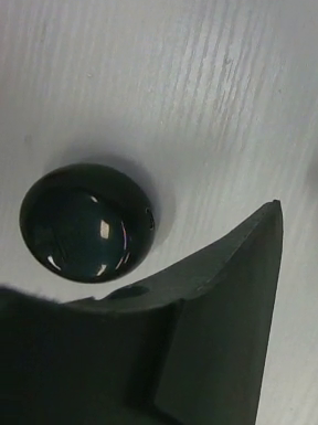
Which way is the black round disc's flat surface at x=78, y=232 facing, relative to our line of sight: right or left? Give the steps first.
Normal (right, down, forward): [-0.43, 0.34, -0.84]
Result: left

